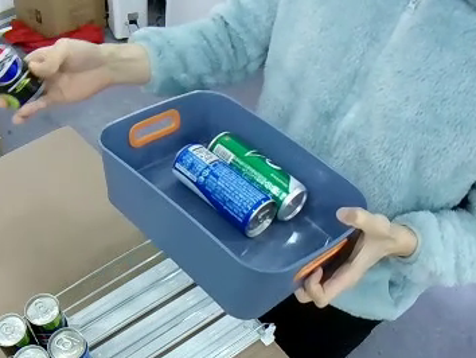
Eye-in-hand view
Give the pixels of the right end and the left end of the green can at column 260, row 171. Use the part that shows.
column 305, row 205 and column 214, row 138

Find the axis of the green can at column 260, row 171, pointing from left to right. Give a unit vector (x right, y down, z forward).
[0.72, 0.55, -0.43]

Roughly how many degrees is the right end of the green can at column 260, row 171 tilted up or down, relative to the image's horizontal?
37 deg down.

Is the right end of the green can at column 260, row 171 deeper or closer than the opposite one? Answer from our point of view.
Closer.

